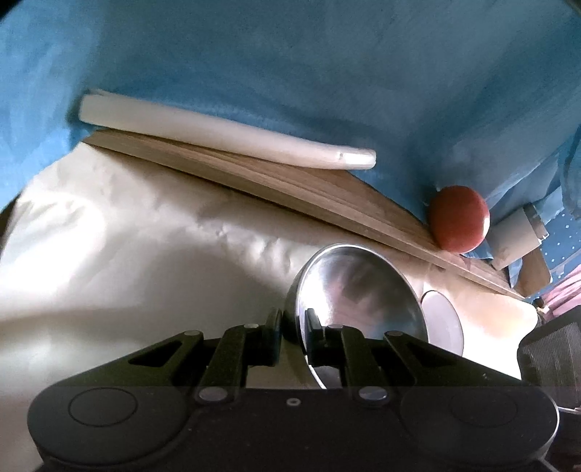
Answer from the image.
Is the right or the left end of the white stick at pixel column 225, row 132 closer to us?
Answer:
left
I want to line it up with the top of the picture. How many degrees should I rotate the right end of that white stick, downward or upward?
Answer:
turn it up by 12 deg
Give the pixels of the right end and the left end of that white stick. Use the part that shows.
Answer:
column 370, row 175 and column 79, row 111
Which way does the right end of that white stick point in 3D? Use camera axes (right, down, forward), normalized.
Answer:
x=0.86, y=0.10, z=0.49
